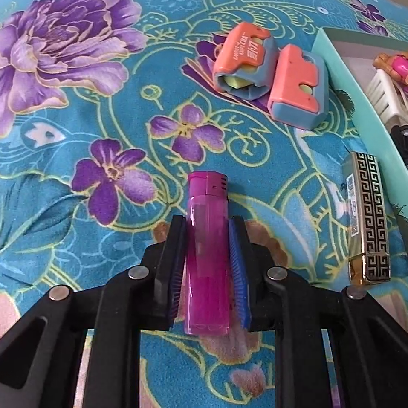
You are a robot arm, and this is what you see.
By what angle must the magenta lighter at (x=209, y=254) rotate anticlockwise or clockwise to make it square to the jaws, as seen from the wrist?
turn it anticlockwise by 1°

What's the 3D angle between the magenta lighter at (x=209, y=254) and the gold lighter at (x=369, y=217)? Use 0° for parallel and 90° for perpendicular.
9°

